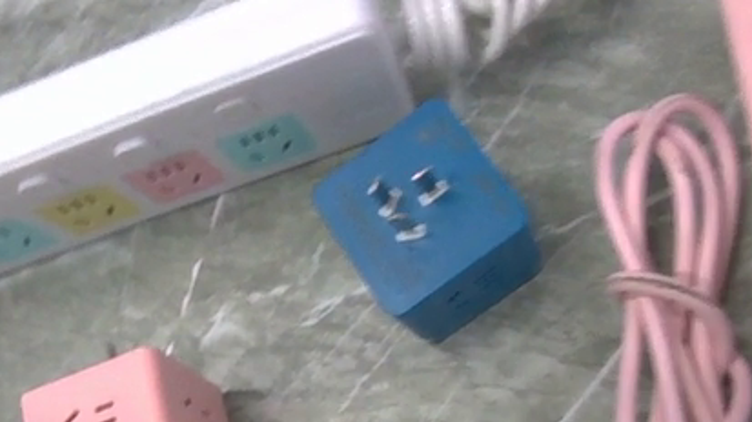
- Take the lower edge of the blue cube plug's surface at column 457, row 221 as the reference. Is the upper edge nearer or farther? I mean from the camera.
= farther
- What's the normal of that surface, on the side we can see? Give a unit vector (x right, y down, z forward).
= (-0.26, -0.32, -0.91)
